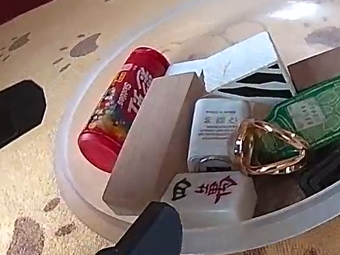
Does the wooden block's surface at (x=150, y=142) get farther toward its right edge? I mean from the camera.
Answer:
No.
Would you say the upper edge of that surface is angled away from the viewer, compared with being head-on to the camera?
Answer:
Yes.
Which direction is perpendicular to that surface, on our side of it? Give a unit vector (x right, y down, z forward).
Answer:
(-0.40, -0.70, -0.60)
